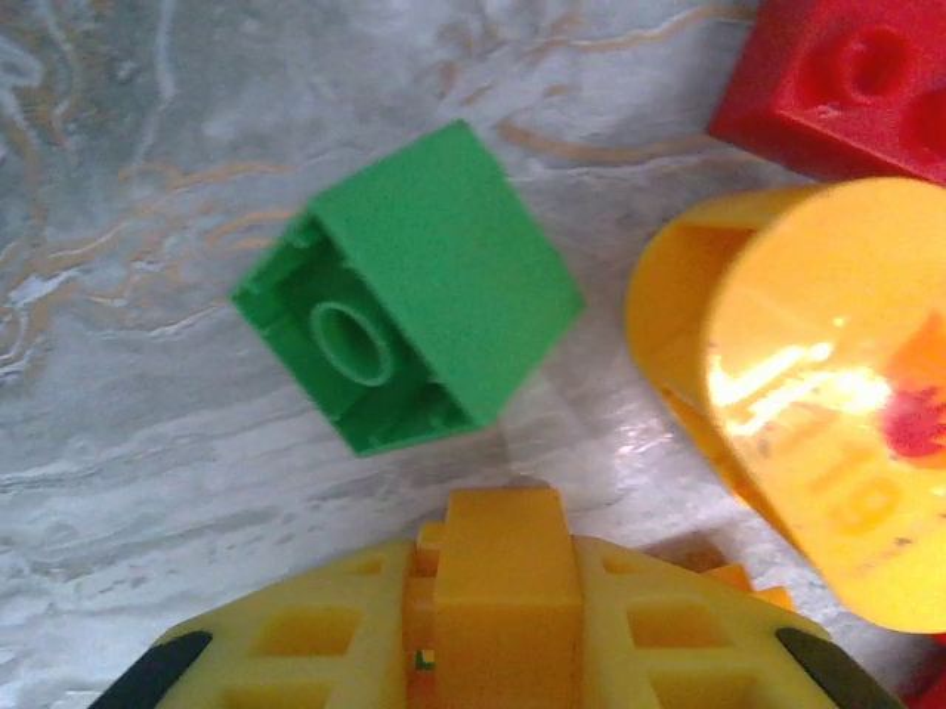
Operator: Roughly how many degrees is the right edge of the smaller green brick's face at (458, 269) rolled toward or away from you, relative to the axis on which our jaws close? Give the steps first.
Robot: Normal (right, down, forward): (0.60, -0.25, -0.76)
Line between the fingertips: (1.00, 0.00, -0.03)
Result: 39 deg away
